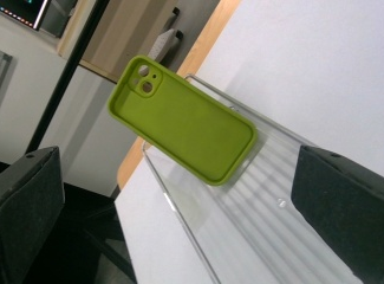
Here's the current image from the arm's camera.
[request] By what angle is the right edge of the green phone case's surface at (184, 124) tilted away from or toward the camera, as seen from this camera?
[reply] 11 degrees toward.
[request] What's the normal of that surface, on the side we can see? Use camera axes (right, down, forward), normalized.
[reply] [-0.17, 0.10, -0.98]
